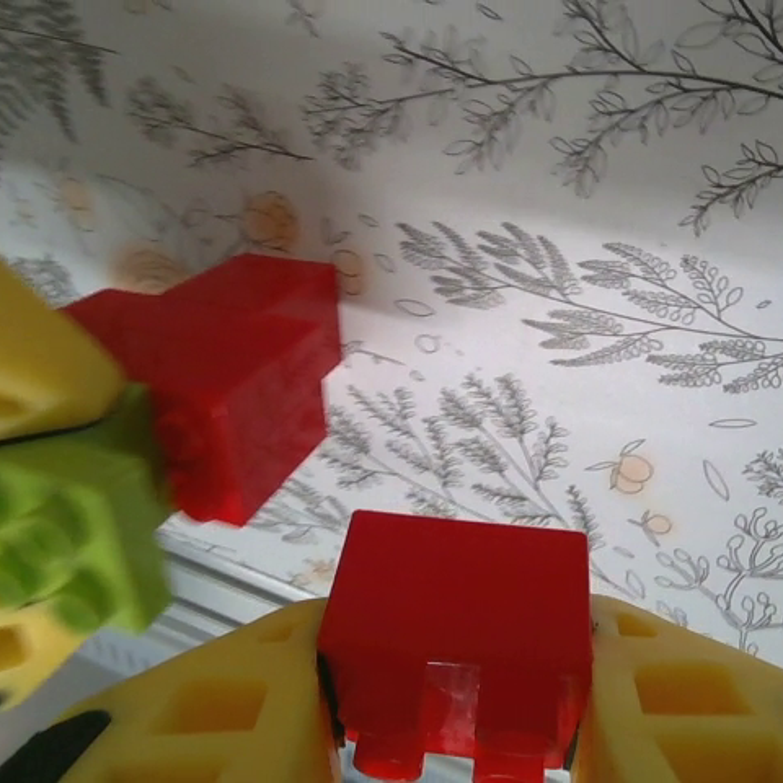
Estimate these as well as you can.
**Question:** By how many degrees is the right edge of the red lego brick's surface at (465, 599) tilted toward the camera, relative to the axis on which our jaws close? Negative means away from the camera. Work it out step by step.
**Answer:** Normal (right, down, forward): x=-0.08, y=-0.72, z=-0.69
Line between the fingertips: x=1.00, y=-0.02, z=-0.08
Result: 0

